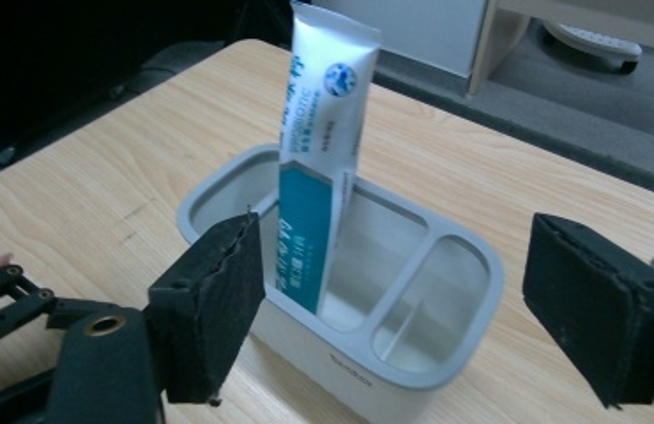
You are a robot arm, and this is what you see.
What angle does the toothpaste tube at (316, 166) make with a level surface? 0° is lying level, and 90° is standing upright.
70 degrees
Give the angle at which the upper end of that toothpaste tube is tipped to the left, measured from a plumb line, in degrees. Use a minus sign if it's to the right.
-14
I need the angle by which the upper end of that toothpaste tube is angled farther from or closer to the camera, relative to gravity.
15 degrees farther from the camera
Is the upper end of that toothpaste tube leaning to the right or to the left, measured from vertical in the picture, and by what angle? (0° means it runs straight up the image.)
8 degrees to the right
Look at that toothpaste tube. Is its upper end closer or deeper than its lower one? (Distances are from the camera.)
closer
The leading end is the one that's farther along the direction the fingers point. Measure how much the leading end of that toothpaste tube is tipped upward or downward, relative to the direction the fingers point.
75 degrees downward
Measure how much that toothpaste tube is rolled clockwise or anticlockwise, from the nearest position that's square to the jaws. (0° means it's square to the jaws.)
10 degrees clockwise
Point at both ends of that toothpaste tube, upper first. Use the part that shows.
(338, 11) and (297, 309)
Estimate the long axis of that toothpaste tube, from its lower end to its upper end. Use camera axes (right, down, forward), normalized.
x=0.13, y=-0.82, z=-0.55
